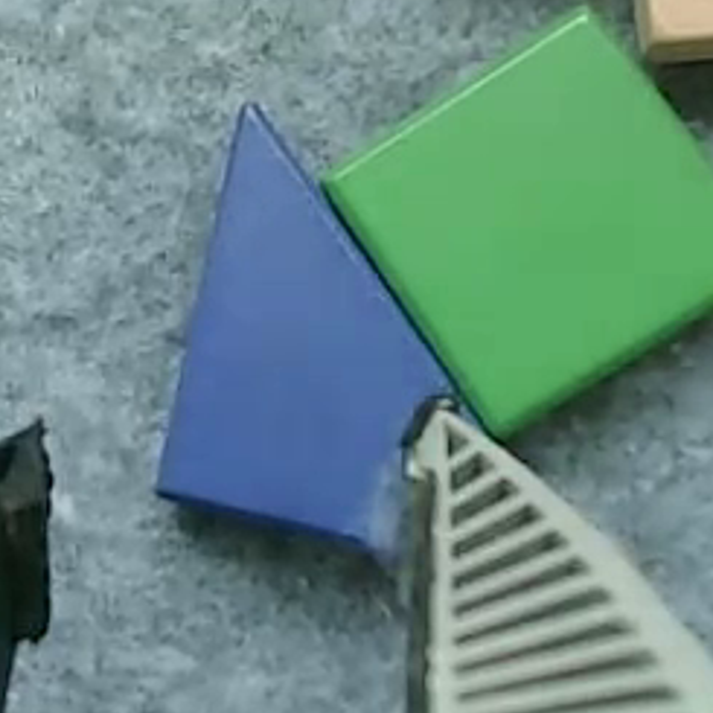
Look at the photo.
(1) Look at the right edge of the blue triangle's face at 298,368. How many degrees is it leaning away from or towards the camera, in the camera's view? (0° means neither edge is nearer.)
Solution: towards by 7°
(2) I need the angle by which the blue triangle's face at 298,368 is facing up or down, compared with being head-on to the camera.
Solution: up by 4°
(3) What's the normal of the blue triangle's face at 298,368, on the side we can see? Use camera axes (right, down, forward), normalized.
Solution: (-0.08, -0.08, -0.99)
